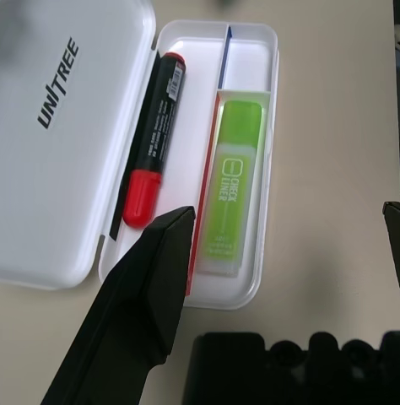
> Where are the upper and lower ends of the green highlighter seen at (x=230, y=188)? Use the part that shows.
(x=244, y=100) and (x=216, y=274)
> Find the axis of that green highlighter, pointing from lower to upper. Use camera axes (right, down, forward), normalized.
(0.17, -0.93, 0.33)
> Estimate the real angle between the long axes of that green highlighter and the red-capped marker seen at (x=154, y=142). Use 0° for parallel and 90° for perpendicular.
1°
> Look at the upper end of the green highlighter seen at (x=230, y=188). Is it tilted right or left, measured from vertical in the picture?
right
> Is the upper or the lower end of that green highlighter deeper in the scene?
upper
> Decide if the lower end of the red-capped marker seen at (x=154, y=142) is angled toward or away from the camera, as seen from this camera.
toward
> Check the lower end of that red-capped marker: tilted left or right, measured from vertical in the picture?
left
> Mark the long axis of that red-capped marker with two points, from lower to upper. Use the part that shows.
(x=135, y=227) and (x=175, y=53)
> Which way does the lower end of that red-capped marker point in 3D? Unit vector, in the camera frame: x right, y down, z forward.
(-0.15, 0.93, -0.33)
